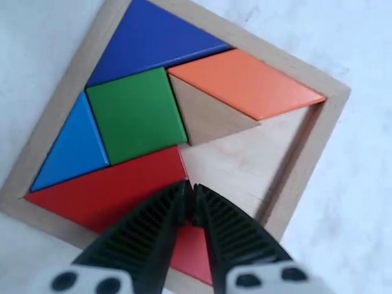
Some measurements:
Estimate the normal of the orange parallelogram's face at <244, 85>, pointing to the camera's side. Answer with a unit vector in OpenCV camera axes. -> [0.09, -0.05, -0.99]
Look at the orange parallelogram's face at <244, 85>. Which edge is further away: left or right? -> the right edge
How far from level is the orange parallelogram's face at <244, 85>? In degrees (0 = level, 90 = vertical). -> 0°
